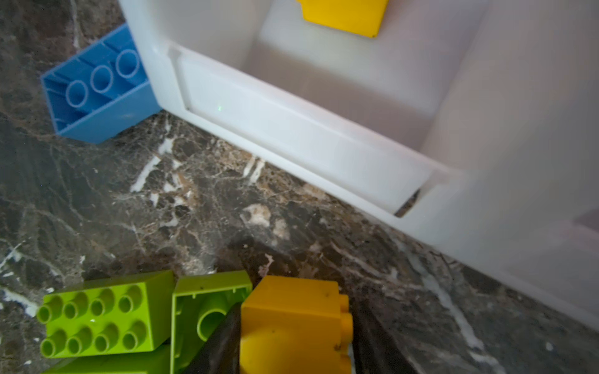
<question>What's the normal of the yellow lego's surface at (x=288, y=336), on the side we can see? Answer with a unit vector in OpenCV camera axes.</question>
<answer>[-0.09, -0.06, -0.99]</answer>
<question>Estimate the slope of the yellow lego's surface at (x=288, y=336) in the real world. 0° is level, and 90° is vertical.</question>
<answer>4°</answer>
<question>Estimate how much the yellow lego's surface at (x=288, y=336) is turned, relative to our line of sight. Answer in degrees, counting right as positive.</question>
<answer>-9</answer>
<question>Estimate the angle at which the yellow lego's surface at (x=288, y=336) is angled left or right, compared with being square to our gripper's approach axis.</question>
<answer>7° left</answer>
